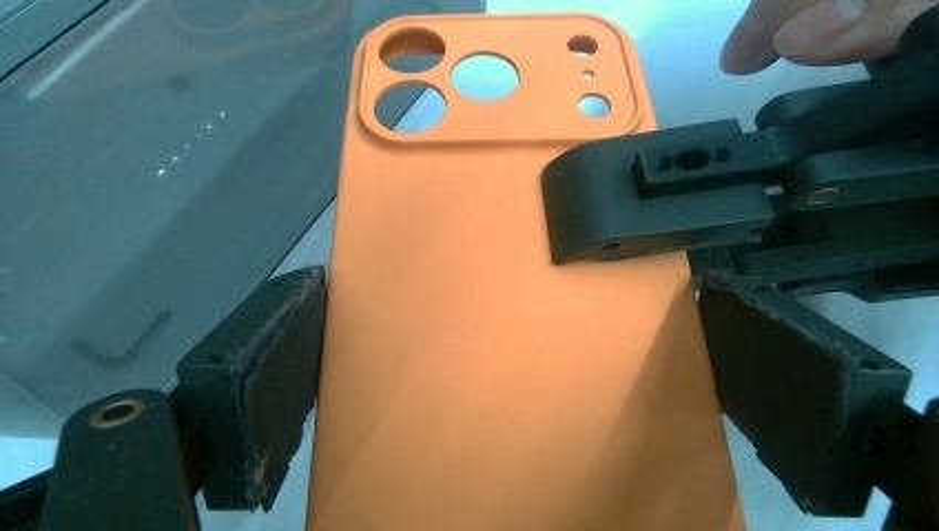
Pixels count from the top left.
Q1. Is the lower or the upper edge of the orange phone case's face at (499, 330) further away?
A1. the upper edge

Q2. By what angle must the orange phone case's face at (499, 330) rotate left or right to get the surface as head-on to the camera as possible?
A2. turn it left by 4°

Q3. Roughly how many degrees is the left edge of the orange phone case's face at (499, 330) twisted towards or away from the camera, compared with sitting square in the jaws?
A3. 0°

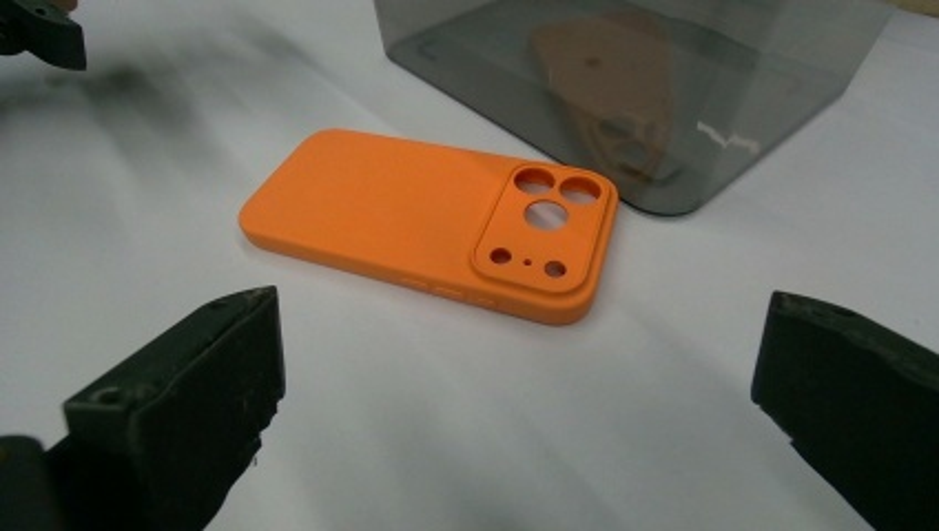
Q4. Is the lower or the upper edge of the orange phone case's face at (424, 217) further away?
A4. the upper edge

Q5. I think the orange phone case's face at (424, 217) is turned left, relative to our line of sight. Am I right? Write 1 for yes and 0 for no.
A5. 1

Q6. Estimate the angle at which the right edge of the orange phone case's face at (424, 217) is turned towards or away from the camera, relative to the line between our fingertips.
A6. towards the camera by 6°

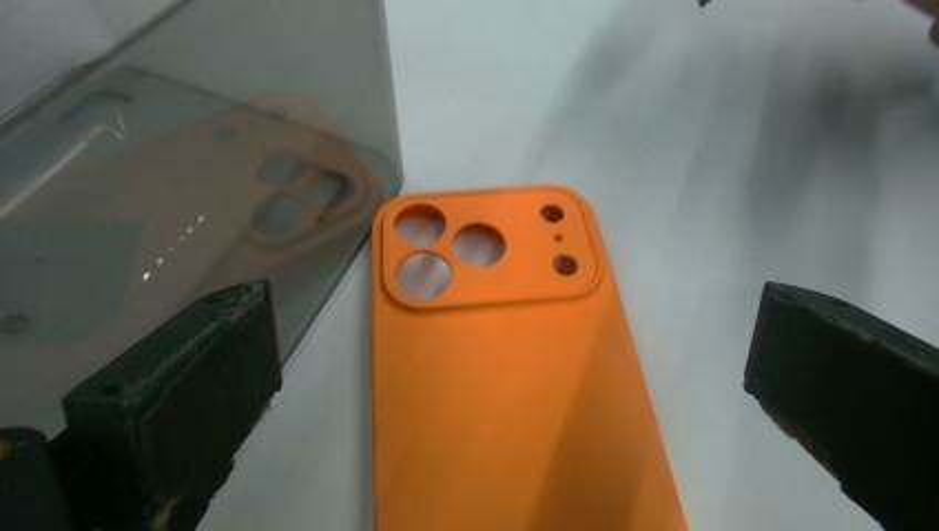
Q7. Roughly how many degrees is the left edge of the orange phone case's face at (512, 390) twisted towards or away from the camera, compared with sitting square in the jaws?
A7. towards the camera by 2°

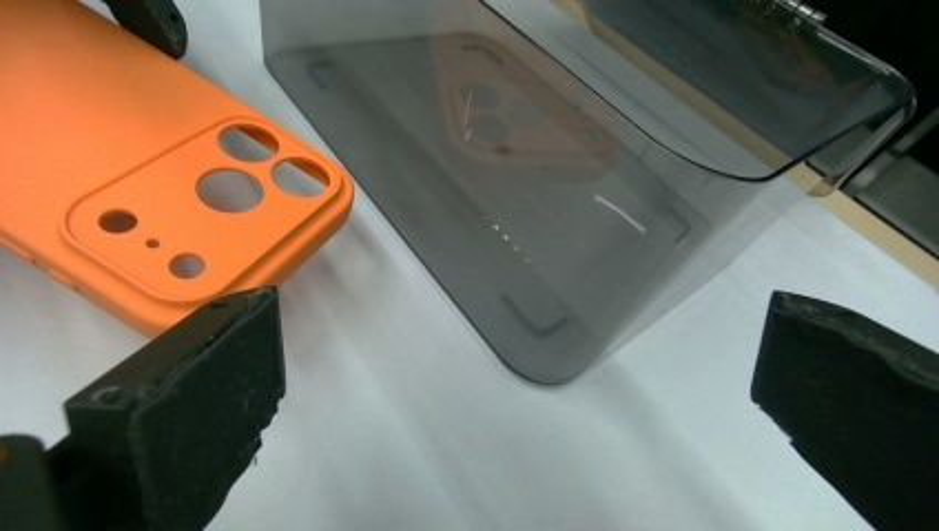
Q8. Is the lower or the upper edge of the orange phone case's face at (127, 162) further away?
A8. the upper edge

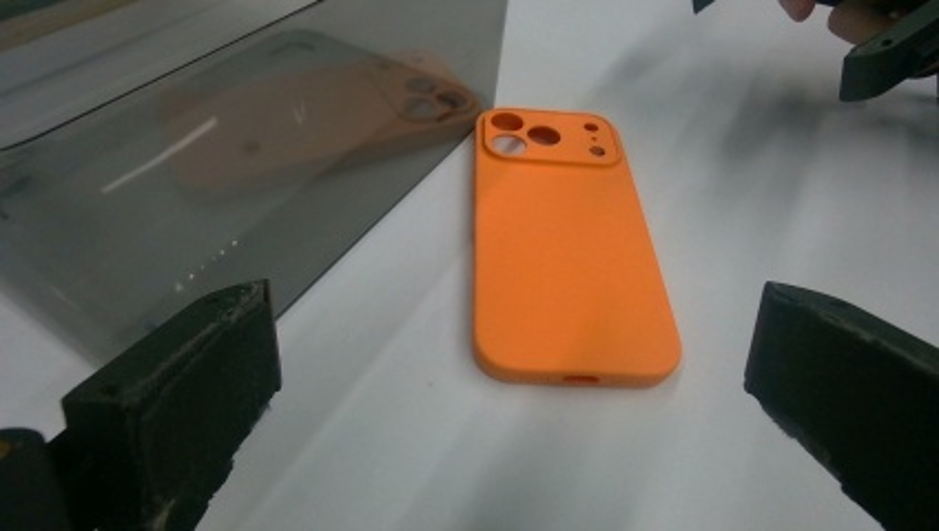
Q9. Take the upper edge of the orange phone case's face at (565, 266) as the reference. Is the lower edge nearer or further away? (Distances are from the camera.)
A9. nearer

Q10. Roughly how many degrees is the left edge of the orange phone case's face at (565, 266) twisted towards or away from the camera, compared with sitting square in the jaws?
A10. towards the camera by 4°

